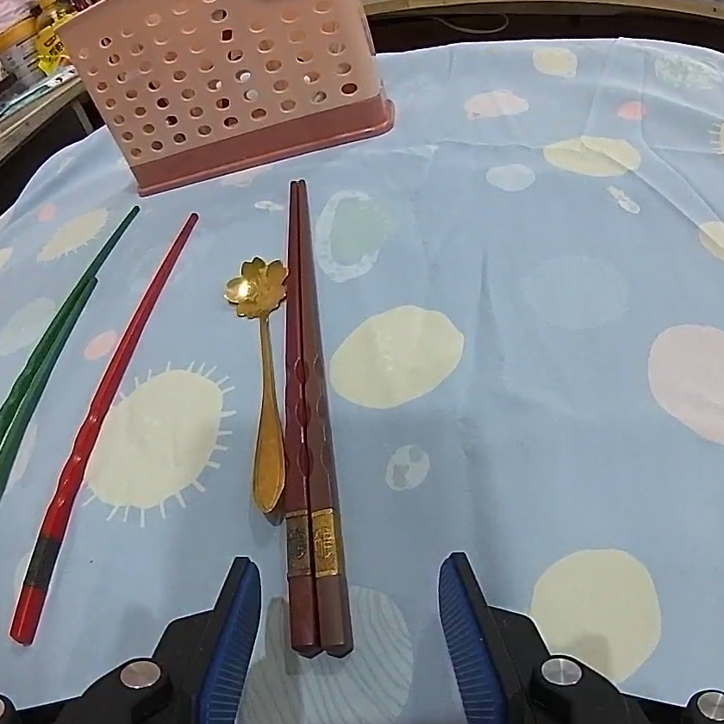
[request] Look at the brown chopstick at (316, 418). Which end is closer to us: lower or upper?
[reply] Lower.
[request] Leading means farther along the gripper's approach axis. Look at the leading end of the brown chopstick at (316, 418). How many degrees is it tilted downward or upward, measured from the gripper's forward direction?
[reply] Up by 39°.
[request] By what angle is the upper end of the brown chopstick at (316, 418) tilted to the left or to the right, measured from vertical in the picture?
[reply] Left by 4°.
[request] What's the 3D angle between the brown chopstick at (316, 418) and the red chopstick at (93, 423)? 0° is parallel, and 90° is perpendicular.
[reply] 11°.
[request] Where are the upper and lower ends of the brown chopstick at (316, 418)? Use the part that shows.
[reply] (300, 180) and (337, 657)
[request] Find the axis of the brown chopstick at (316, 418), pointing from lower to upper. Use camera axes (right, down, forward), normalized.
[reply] [-0.11, -0.70, 0.70]
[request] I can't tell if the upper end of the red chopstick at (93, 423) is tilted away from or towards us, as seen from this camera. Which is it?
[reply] Away.
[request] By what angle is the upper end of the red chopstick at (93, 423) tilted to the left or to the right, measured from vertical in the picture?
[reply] Right by 22°.
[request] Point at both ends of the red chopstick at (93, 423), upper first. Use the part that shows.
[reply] (196, 214) and (20, 643)
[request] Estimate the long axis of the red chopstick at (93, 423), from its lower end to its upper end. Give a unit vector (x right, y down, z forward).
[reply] [0.08, -0.74, 0.67]
